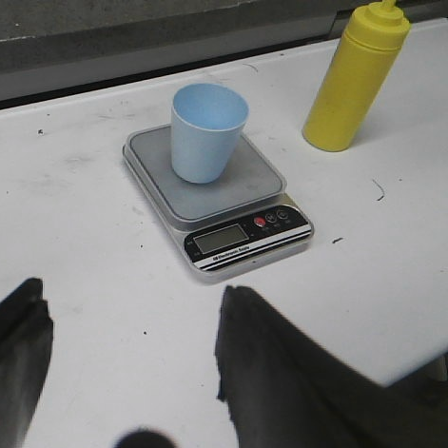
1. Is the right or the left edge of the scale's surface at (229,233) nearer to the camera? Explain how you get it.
Normal (right, down, forward): x=0.26, y=-0.56, z=-0.78
Result: the left edge
